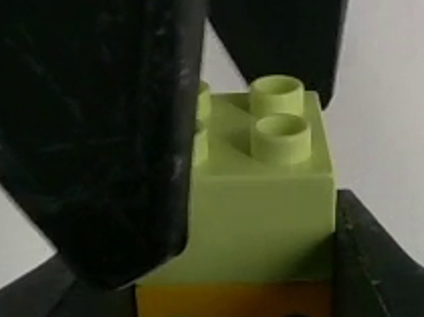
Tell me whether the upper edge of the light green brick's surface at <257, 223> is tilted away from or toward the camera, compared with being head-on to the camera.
Toward.
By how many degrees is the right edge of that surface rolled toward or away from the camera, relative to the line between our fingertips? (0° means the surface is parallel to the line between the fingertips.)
3° away.
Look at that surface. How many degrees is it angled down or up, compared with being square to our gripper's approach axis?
26° up.
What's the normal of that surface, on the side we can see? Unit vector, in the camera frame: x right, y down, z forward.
[-0.02, 0.47, -0.88]
